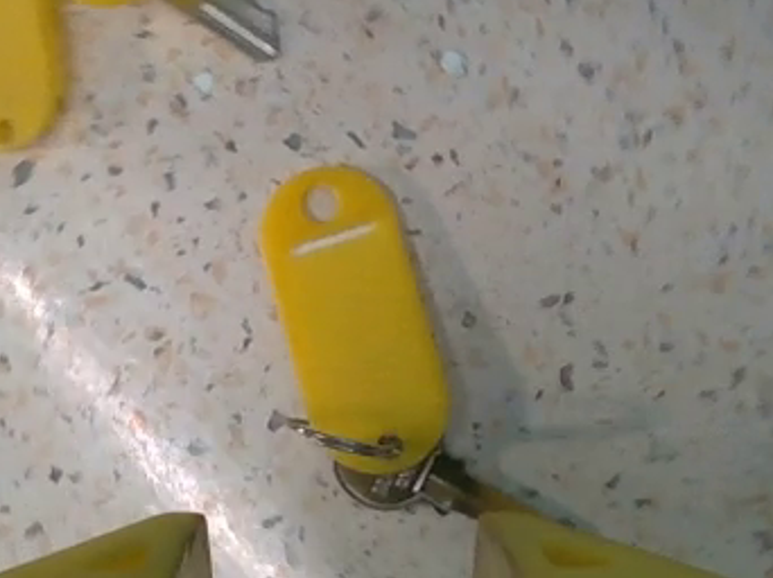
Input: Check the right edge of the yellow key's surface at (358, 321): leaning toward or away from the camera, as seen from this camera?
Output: Toward the camera
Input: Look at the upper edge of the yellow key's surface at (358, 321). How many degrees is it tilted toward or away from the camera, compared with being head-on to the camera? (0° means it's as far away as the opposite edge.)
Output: 0 degrees
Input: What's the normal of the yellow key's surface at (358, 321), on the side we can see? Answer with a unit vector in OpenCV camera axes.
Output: (-0.14, -0.04, -0.99)
